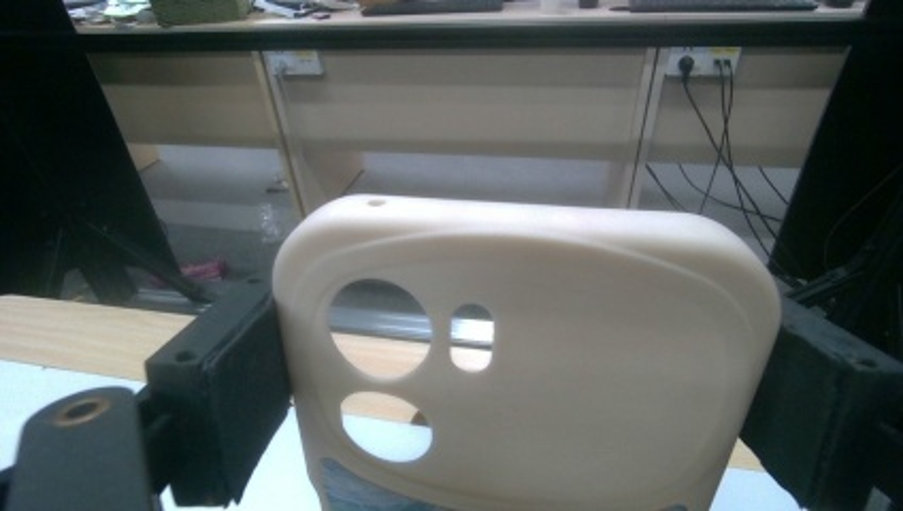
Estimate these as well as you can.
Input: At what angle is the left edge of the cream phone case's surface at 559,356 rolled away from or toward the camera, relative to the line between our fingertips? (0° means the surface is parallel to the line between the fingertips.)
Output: Away by 9 degrees.
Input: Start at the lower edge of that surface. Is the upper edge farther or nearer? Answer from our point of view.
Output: Nearer.
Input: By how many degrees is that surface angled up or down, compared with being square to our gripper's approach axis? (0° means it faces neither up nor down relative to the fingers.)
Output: Down by 2 degrees.
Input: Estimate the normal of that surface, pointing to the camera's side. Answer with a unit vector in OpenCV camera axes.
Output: x=-0.15, y=0.34, z=-0.93
